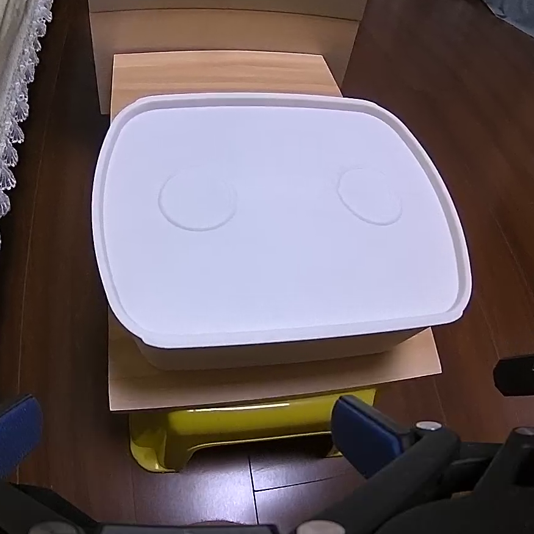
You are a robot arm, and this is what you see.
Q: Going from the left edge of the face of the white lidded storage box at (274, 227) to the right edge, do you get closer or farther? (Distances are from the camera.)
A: farther
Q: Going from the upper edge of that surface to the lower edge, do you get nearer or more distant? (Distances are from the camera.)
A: nearer
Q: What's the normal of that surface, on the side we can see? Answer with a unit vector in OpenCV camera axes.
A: (0.15, -0.49, -0.86)
